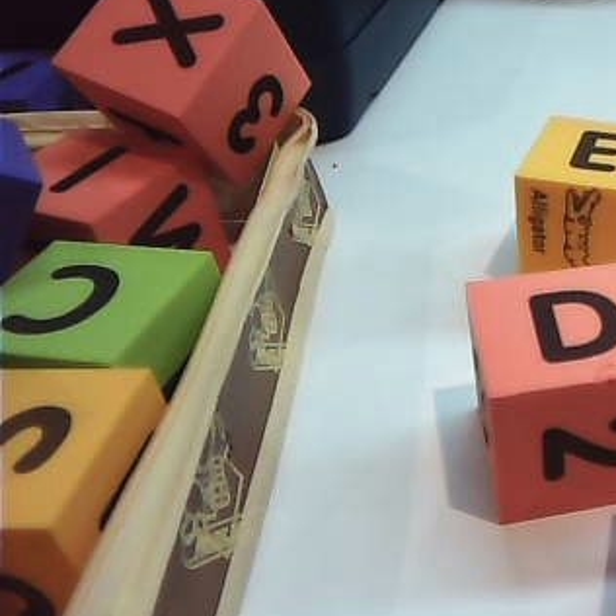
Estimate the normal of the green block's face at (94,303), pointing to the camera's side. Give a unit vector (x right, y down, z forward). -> x=-0.19, y=-0.79, z=-0.59
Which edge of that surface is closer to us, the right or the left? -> the right edge
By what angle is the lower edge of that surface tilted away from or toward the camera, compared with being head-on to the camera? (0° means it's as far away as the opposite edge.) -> toward the camera by 56°
